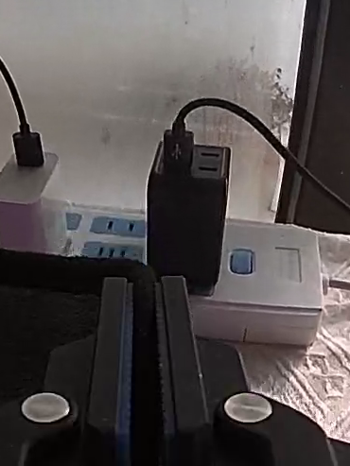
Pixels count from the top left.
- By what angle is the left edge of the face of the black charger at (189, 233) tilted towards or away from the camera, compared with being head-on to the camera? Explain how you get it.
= Normal (right, down, forward): x=-0.08, y=0.62, z=-0.78
Result: Away from the camera by 4 degrees
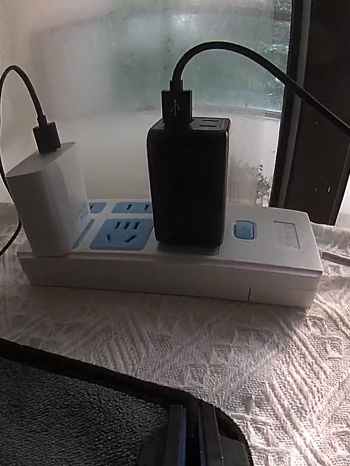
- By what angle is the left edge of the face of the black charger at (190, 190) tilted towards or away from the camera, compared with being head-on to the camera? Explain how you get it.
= Normal (right, down, forward): x=-0.17, y=0.54, z=-0.83
Result: Away from the camera by 8 degrees
